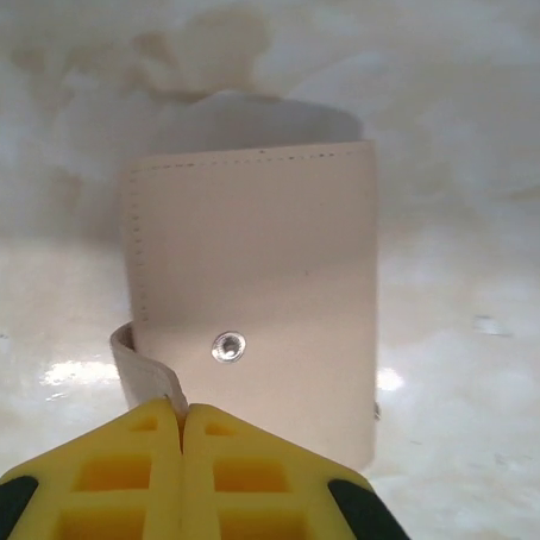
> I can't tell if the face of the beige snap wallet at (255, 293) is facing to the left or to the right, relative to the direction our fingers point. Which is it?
to the right
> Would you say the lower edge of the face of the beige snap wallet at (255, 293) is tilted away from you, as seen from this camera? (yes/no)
yes
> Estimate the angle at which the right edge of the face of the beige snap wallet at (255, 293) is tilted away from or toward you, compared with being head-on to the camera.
31 degrees away from me
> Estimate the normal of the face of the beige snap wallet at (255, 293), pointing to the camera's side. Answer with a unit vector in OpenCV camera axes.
(0.52, 0.20, -0.83)
